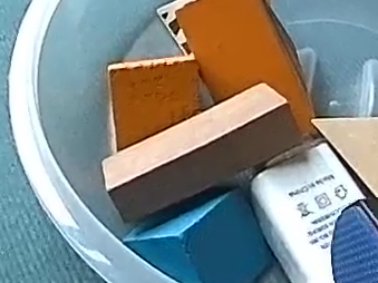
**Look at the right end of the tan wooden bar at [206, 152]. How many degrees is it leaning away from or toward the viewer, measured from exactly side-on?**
Away from the viewer by 1°.

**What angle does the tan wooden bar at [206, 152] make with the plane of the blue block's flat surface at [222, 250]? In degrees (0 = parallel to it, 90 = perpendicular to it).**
40°.

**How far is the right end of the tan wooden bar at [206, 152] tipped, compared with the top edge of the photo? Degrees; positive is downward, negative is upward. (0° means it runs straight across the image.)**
-26

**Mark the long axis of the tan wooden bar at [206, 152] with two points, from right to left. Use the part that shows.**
[301, 103] and [109, 198]

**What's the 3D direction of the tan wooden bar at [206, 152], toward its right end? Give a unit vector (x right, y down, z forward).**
x=0.90, y=-0.44, z=0.01

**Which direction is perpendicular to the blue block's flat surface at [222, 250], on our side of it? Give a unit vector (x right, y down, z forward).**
x=0.64, y=-0.19, z=-0.75

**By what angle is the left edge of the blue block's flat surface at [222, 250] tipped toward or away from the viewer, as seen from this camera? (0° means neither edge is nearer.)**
Toward the viewer by 43°.

